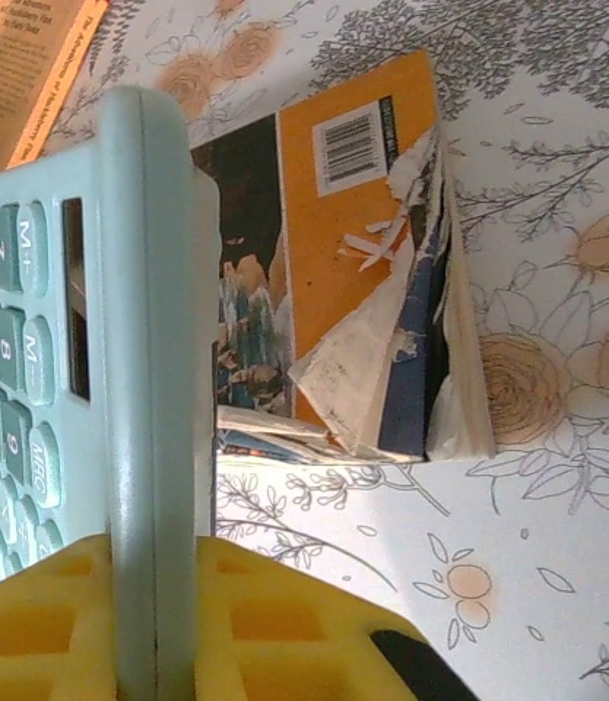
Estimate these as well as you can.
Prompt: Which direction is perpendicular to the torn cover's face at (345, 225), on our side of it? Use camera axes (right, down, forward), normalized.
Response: (-0.43, -0.22, -0.88)

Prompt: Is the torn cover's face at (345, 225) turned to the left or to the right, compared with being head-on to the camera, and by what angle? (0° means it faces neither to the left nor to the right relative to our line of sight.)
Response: left by 25°

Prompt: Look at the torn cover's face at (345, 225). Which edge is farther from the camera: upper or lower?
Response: upper

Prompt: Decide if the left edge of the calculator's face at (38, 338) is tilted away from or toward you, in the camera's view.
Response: away

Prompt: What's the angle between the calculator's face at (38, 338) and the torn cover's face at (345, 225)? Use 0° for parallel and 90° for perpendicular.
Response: 27°

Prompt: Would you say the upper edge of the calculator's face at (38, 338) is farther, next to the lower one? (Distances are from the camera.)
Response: no

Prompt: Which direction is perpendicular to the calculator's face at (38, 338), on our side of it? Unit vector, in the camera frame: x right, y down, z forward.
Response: (-0.71, 0.11, -0.70)

